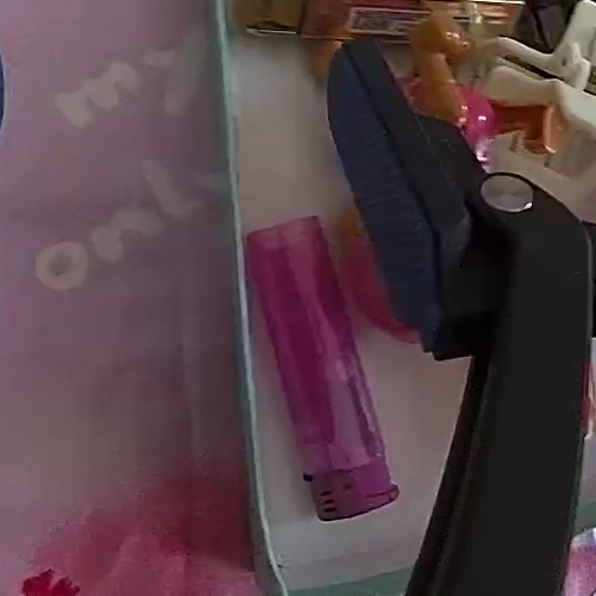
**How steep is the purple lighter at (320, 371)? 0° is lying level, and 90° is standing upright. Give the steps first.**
Ends: lower (356, 515); upper (281, 223)
Axis, upper to lower (right, down, forward): x=0.25, y=0.97, z=0.03
Up: x=0.28, y=-0.03, z=-0.96
Result: 1°

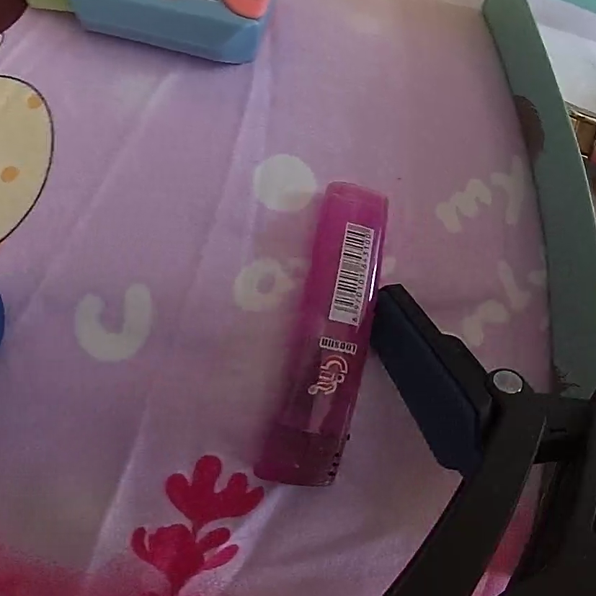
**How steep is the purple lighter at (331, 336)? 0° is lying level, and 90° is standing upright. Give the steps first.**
Ends: upper (355, 183); lower (292, 485)
Axis, lower to upper (right, down, forward): x=0.19, y=-0.96, z=0.21
Up: x=0.22, y=-0.13, z=-0.97
Result: 2°

